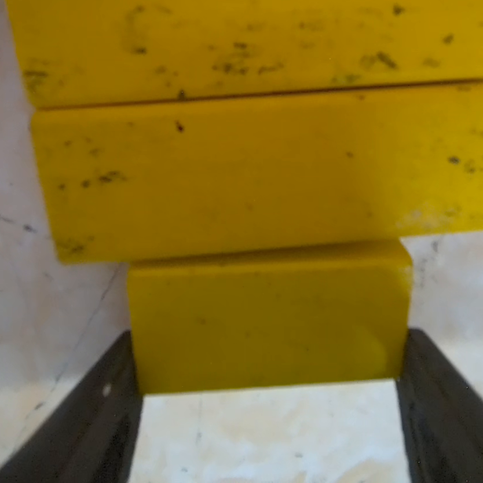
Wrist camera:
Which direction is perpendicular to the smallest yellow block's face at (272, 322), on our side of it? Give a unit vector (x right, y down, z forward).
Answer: x=0.02, y=0.49, z=-0.87
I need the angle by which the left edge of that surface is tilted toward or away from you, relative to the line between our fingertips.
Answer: 5° toward.
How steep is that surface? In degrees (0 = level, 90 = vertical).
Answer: 1°.
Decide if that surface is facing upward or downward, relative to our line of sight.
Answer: Down.
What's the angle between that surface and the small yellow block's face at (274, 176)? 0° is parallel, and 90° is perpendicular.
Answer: 0°.
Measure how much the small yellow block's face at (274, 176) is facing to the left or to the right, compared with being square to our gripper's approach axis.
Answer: 5° right.
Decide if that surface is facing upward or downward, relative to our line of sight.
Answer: Down.
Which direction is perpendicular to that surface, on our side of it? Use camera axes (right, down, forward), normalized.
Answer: x=0.02, y=0.50, z=-0.87
